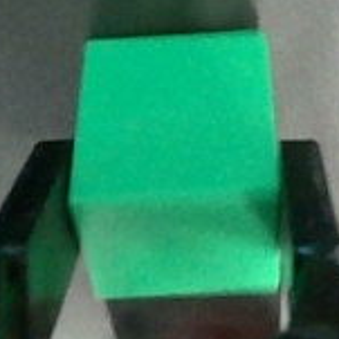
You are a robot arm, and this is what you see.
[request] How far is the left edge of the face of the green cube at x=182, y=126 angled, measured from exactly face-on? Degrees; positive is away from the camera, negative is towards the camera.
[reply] 3
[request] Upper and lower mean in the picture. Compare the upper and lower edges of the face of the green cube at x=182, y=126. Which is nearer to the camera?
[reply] the lower edge
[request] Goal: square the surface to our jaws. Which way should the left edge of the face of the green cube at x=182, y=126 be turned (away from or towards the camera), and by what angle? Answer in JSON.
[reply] {"turn": "away", "degrees": 1}
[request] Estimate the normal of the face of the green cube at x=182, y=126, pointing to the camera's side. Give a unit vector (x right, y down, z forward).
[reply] x=-0.05, y=-0.62, z=-0.78
